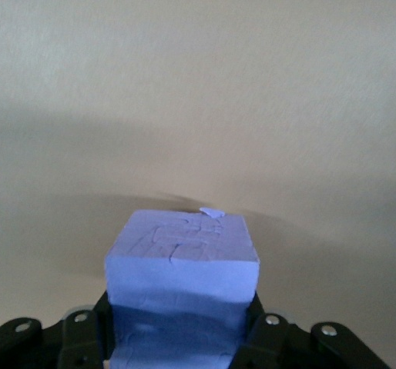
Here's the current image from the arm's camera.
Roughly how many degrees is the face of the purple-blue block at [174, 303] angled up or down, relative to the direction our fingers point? 8 deg down
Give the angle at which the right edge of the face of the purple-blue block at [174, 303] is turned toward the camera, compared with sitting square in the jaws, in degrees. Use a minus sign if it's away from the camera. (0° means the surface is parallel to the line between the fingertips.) -1
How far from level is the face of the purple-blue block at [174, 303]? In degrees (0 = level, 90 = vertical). 3 deg
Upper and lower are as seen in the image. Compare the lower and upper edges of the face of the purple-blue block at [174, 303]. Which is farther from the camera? the lower edge
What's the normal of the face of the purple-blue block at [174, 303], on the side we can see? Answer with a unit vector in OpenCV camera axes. [0.00, 0.21, -0.98]
